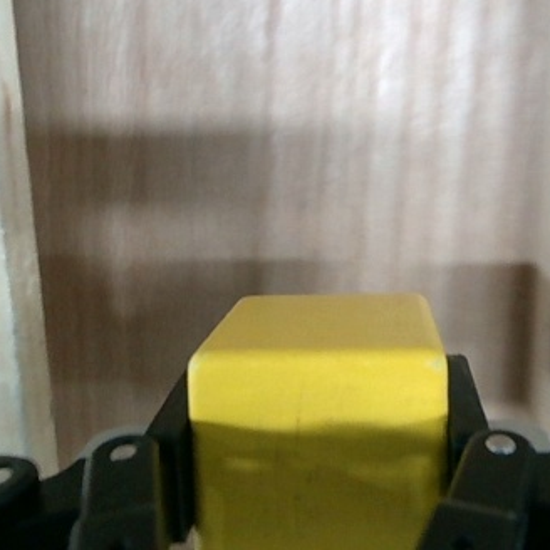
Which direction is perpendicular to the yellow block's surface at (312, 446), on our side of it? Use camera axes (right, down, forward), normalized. x=-0.12, y=0.16, z=-0.98
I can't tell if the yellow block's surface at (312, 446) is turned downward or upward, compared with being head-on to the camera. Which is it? downward
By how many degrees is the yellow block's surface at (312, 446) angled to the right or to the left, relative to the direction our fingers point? to the right by 1°
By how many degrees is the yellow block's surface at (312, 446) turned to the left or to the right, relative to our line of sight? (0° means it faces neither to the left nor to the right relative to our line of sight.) to the left by 4°
